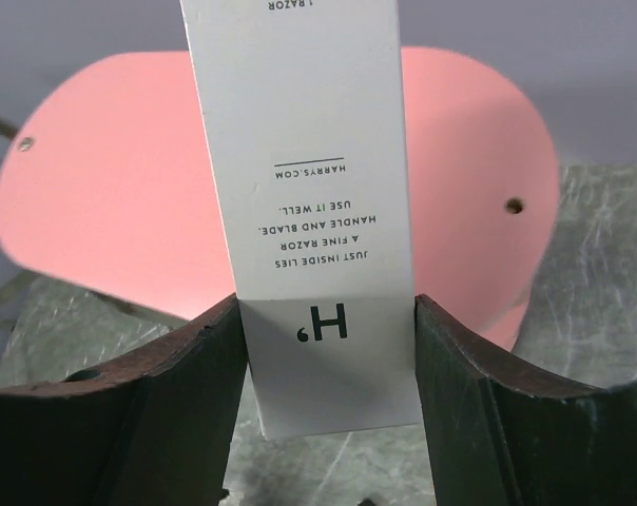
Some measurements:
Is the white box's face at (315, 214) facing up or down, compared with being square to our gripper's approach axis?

Up.

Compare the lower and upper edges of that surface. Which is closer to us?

Upper.

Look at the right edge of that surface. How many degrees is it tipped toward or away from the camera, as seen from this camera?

Toward by 3°.

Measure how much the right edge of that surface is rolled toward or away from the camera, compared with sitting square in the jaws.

Away by 2°.

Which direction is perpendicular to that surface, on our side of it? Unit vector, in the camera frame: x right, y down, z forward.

(-0.04, 0.27, -0.96)

